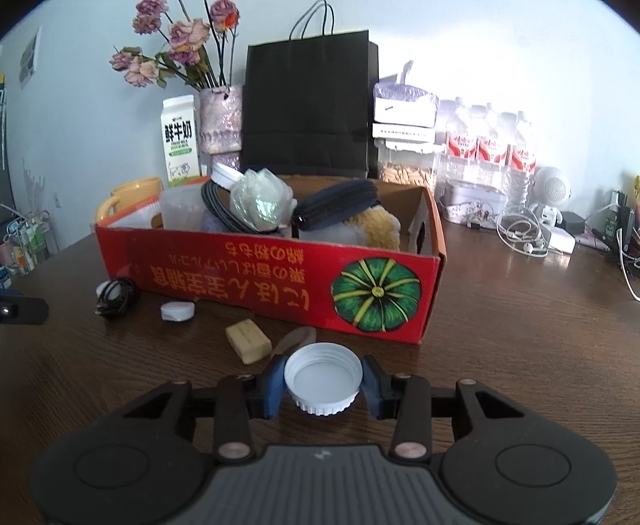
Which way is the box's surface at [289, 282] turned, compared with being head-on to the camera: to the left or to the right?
left
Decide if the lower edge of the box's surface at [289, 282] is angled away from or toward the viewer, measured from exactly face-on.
away
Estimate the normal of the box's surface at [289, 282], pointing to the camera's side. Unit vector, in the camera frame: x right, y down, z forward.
[-0.27, 0.46, -0.84]
